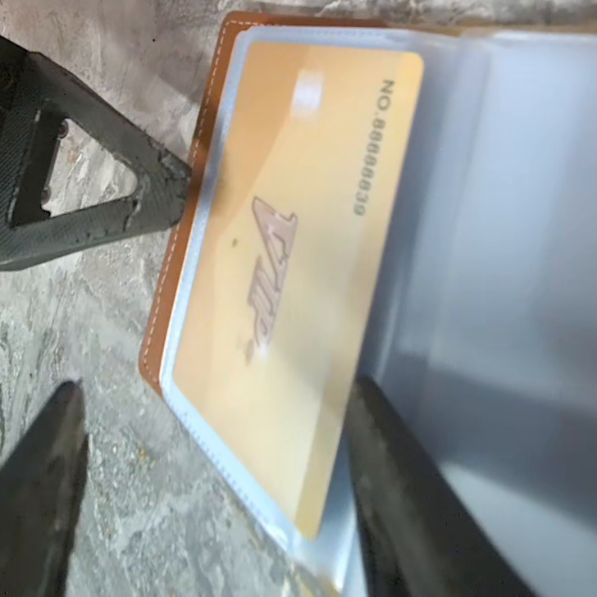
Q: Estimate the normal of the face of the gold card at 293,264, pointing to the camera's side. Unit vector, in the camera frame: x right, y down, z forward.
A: (-0.70, 0.01, -0.71)
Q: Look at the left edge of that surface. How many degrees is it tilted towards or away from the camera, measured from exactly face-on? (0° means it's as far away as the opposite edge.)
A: away from the camera by 45 deg
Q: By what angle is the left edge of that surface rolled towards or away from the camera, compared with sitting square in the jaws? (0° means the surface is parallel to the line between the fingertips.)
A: away from the camera by 54 deg
